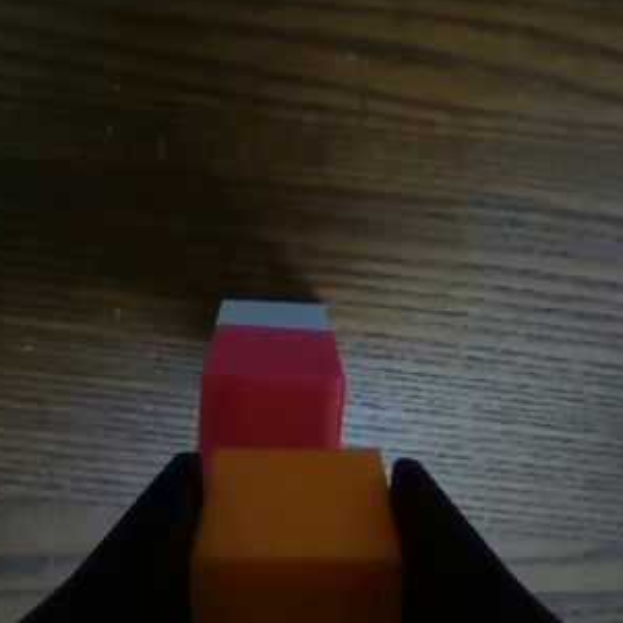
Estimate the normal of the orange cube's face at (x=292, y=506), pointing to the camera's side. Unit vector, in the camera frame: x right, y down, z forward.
(0.04, -0.86, -0.51)
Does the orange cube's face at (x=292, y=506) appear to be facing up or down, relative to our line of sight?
up
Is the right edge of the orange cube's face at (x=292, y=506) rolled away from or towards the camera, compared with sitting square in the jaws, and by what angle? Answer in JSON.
{"direction": "away", "degrees": 2}
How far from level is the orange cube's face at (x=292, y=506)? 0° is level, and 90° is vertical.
75 deg
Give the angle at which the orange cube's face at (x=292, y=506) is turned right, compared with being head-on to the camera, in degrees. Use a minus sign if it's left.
2
